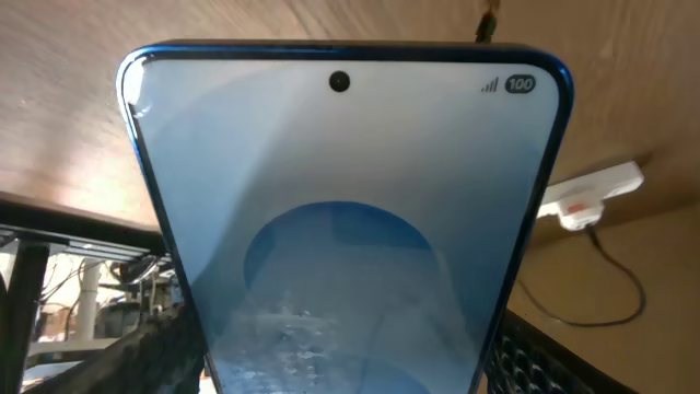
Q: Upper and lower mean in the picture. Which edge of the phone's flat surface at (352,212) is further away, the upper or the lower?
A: lower
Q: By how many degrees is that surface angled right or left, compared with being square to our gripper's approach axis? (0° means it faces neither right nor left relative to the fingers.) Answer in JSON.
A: {"direction": "left", "degrees": 3}
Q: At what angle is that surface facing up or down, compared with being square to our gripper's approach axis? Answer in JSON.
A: {"direction": "down", "degrees": 3}
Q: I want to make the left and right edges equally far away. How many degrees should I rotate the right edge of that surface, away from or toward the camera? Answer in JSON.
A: {"turn": "away", "degrees": 3}
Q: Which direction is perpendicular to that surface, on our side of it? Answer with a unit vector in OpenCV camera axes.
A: x=-0.05, y=0.48, z=-0.87
